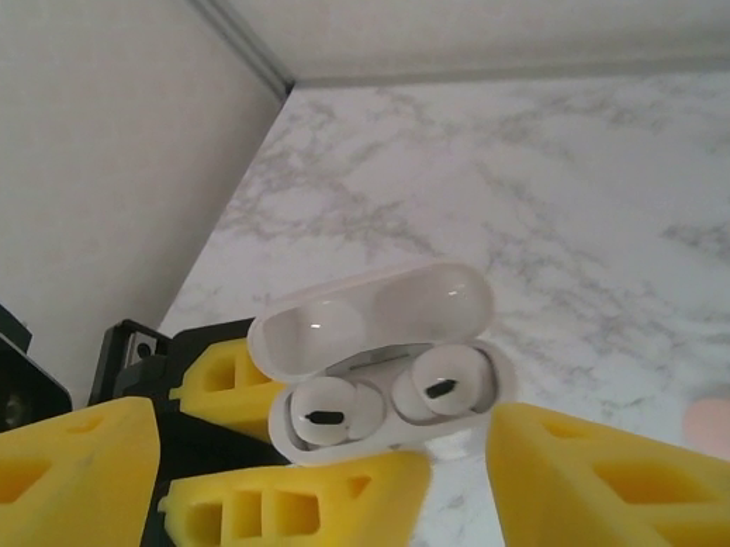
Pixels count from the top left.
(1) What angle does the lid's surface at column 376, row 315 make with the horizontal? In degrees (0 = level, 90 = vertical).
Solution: 52°
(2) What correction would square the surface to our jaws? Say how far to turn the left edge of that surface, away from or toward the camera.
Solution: Turn it toward the camera by 7°
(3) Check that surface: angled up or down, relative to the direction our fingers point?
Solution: Up
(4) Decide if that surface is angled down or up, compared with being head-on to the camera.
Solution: Down
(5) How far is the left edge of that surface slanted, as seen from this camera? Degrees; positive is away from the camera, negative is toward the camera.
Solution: 2
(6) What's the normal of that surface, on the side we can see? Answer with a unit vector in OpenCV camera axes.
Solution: x=-0.05, y=0.30, z=-0.95
